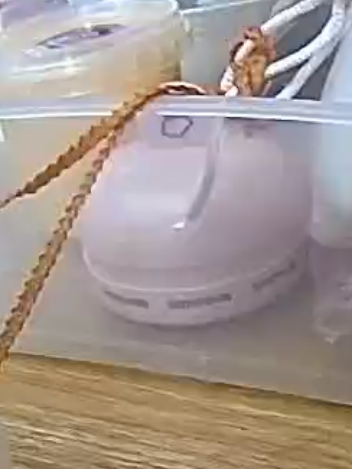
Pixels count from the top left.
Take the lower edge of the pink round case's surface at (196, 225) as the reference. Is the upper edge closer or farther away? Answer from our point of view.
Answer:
Closer
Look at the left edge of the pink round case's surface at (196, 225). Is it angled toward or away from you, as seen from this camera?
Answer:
Away
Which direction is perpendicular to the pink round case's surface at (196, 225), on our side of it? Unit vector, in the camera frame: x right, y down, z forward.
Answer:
x=-0.42, y=0.55, z=-0.73
